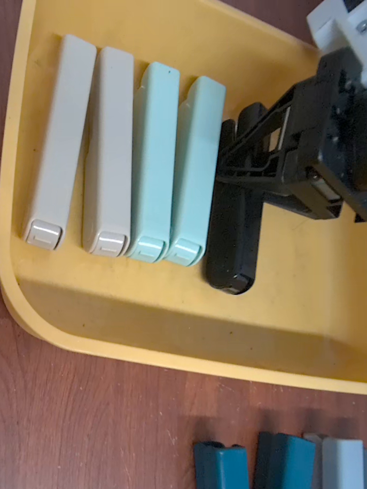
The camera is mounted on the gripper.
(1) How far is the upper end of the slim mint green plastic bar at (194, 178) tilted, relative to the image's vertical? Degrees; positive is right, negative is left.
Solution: 6
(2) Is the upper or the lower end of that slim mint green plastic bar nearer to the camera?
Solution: Lower
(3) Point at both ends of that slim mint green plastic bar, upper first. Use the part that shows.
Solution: (205, 76) and (184, 265)
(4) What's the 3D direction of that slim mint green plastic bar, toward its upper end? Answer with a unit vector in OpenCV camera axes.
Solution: (0.08, -0.90, 0.42)
